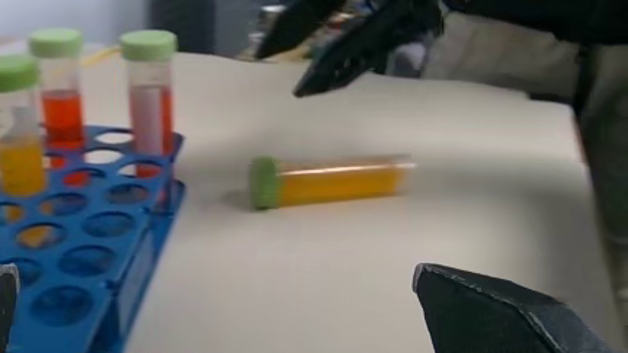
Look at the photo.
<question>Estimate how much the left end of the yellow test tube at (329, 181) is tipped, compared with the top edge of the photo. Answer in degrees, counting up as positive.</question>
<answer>-5</answer>
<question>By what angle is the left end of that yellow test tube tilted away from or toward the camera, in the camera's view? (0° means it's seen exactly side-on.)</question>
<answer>Toward the camera by 25°</answer>
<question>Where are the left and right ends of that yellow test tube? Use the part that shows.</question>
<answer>(250, 188) and (414, 175)</answer>
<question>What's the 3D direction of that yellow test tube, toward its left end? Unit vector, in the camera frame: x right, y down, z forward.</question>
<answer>x=-0.92, y=0.06, z=-0.39</answer>
